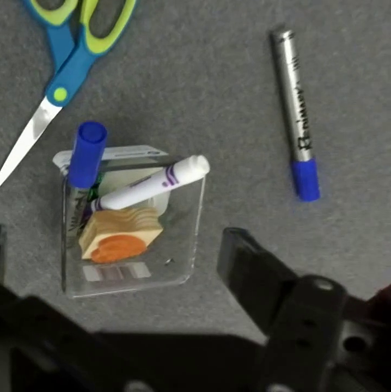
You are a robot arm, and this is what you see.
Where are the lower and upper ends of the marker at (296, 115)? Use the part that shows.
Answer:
(310, 201) and (282, 26)
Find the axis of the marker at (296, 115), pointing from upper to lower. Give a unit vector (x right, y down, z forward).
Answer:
[0.23, 0.83, 0.51]
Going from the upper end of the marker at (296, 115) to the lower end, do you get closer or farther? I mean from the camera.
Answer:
farther
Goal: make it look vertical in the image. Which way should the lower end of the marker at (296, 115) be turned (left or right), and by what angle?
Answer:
turn it 9 degrees left
